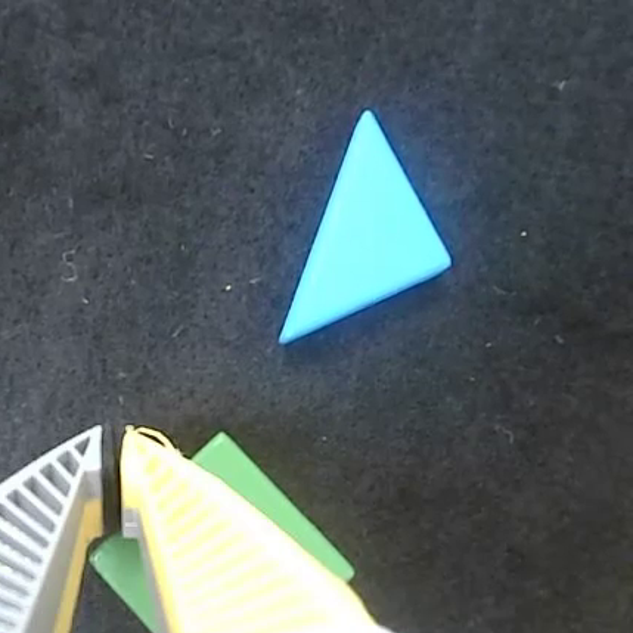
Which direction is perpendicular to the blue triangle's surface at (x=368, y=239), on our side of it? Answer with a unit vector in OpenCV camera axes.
(0.16, -0.13, -0.98)

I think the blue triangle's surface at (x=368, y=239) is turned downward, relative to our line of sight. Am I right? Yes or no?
no

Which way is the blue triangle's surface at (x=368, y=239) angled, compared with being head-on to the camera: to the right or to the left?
right

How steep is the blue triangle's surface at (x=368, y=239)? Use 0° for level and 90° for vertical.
1°

